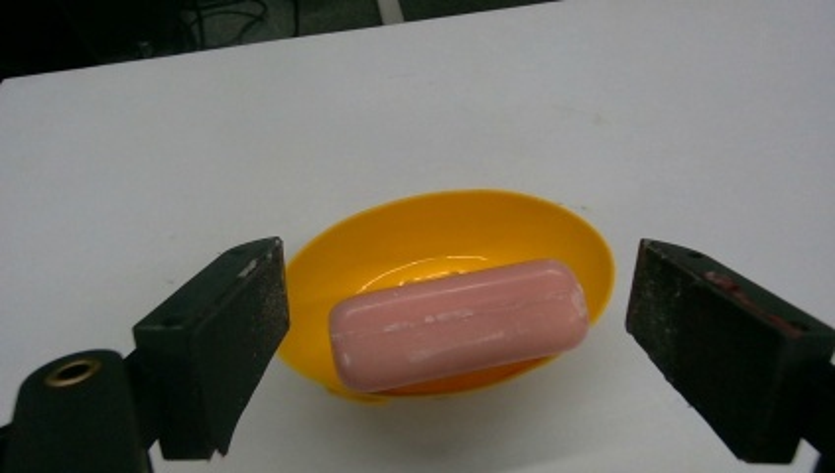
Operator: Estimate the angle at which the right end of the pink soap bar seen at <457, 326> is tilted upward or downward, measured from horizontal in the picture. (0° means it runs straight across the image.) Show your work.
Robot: Ends: right <584, 298>; left <333, 352>
Result: upward by 12 deg
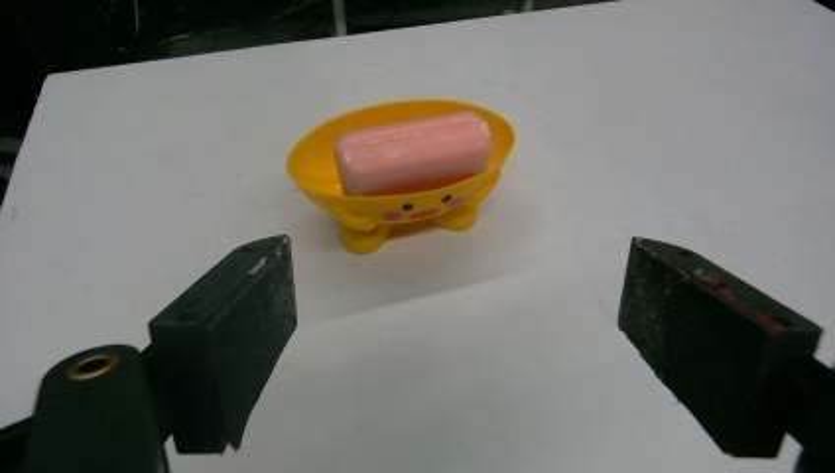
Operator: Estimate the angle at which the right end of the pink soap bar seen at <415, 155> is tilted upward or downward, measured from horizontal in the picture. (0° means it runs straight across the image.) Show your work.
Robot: Ends: right <492, 138>; left <338, 172>
Result: upward by 12 deg
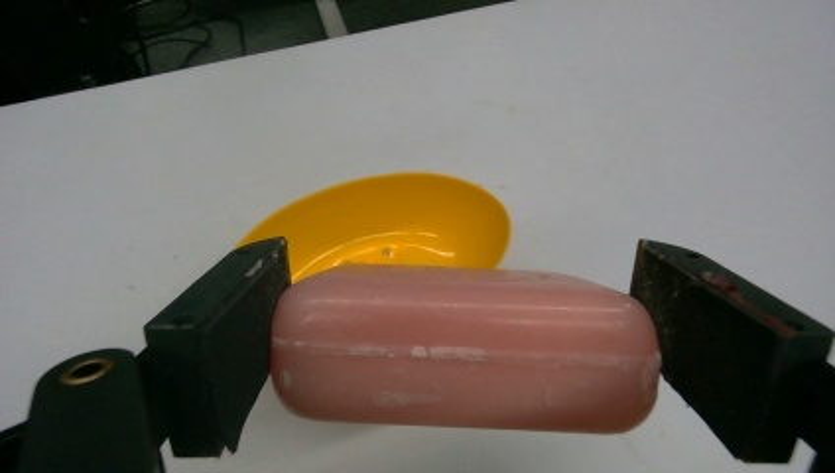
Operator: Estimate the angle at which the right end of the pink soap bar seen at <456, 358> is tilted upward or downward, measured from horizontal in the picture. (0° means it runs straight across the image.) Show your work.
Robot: Ends: right <659, 375>; left <270, 341>
Result: downward by 5 deg
